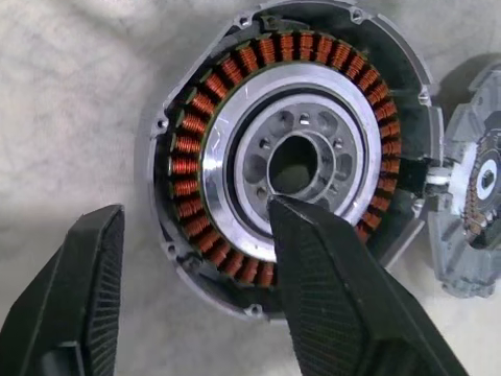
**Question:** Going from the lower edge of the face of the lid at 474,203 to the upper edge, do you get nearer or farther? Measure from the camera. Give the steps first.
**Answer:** Normal (right, down, forward): x=0.52, y=0.25, z=-0.81
Result: Nearer

